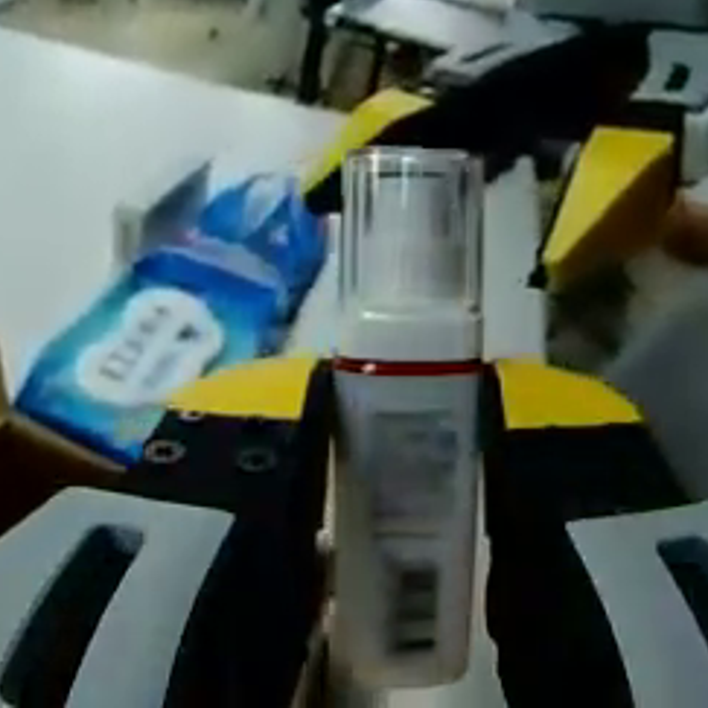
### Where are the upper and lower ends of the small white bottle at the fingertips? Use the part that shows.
(418,151) and (394,687)

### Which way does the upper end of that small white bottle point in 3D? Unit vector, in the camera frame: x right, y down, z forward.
[0.04, -0.98, -0.18]

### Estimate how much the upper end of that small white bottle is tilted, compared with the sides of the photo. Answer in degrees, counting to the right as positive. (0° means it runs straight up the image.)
3

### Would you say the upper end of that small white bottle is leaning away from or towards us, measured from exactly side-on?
Towards us.

